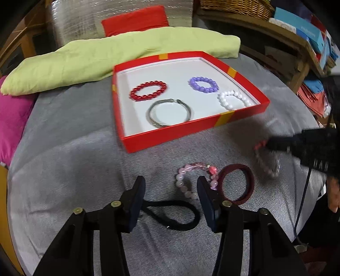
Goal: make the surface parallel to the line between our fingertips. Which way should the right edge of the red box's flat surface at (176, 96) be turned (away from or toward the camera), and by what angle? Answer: turn it away from the camera by 2°
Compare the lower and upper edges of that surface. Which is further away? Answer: upper
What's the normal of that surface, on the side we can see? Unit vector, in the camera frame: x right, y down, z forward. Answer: x=-0.01, y=-0.59, z=-0.81
